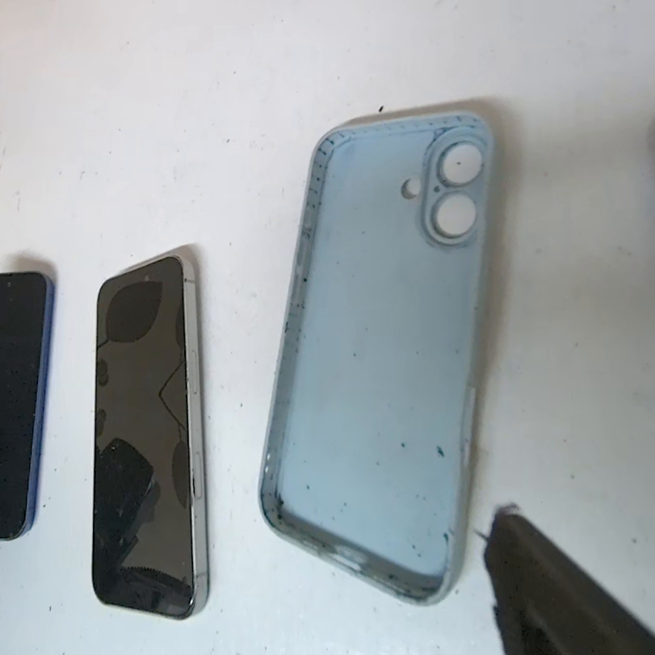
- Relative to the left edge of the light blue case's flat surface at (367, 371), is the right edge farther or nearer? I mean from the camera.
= nearer
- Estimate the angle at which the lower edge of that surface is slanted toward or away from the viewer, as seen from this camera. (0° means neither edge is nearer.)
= toward the viewer by 4°
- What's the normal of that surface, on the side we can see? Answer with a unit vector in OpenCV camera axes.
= (-0.52, -0.12, -0.85)
